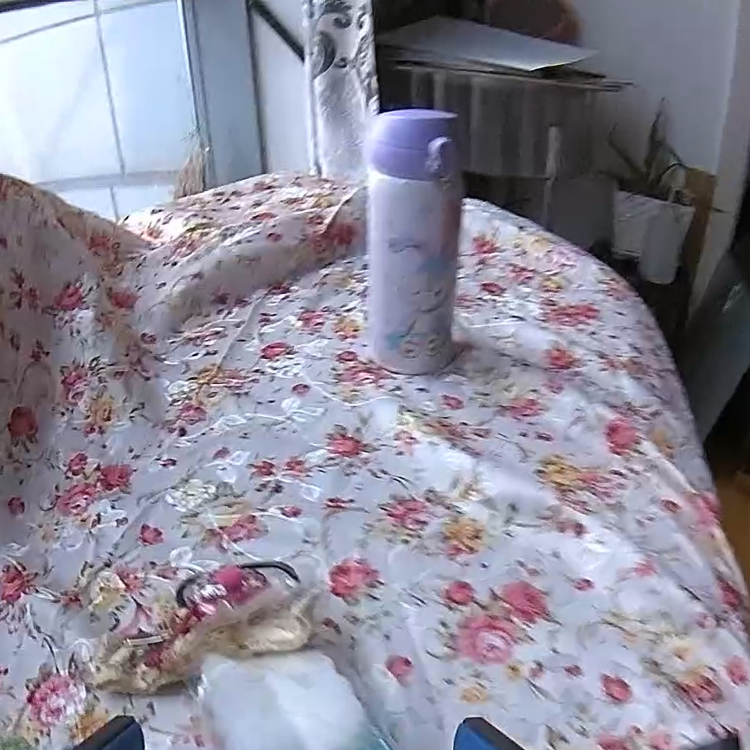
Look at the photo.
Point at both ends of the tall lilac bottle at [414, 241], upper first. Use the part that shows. [414, 109] and [412, 374]
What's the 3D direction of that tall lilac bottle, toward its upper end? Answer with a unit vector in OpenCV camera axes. x=0.00, y=-0.84, z=-0.54
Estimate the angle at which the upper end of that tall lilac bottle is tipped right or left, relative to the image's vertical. 0°
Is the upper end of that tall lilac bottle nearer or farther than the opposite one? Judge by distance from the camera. Nearer
